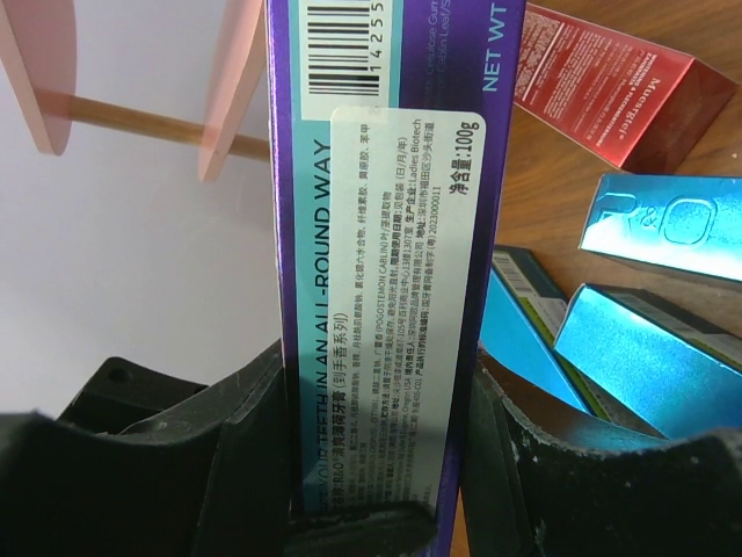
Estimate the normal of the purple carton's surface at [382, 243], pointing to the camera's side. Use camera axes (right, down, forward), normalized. [-0.01, 0.36, -0.93]
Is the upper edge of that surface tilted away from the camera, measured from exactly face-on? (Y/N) N
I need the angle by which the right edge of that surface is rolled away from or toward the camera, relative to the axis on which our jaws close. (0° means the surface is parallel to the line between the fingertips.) Away by 1 degree
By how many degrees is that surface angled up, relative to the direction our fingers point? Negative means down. 29
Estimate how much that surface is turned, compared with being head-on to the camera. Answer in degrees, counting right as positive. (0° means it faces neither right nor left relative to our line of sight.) 1
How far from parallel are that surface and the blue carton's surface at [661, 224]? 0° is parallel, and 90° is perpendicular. 67 degrees
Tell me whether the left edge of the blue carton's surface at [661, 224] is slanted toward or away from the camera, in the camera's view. Away
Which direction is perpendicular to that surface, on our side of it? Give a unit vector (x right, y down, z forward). [-0.89, -0.08, -0.45]
